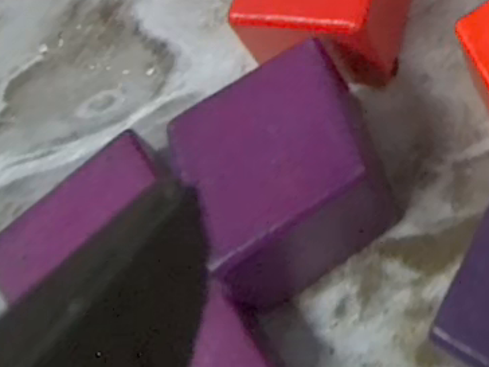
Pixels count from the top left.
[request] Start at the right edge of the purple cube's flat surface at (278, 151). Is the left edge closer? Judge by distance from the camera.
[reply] no
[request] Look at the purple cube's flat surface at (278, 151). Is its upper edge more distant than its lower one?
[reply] yes
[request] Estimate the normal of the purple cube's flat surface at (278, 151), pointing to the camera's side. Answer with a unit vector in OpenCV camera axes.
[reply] [-0.34, -0.26, -0.90]
